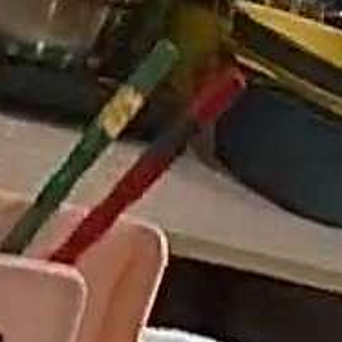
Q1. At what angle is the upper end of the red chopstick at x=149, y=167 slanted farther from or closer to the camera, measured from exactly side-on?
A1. 0°.

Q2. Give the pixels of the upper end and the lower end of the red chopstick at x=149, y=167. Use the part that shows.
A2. x=240, y=68 and x=57, y=267

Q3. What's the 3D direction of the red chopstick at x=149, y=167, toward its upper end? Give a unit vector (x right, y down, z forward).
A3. (0.68, -0.74, 0.00)

